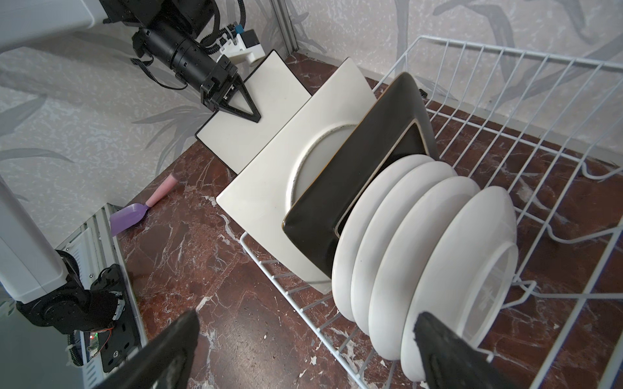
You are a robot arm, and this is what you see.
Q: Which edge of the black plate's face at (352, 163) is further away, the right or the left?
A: Right.
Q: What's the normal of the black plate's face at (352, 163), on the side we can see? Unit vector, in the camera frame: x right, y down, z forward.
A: (0.28, 0.01, -0.96)
